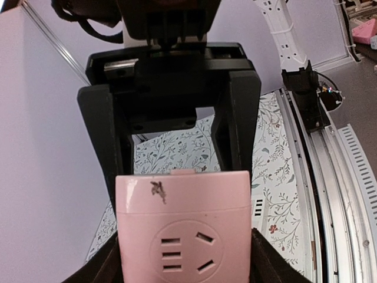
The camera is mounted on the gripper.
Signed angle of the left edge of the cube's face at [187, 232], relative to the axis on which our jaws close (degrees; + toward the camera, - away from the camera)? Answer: 3
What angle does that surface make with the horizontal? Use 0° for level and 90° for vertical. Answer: 53 degrees
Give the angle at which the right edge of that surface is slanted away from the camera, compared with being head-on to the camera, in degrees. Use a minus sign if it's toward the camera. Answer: 4
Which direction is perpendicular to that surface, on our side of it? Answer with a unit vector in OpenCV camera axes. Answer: x=0.06, y=-0.17, z=-0.98
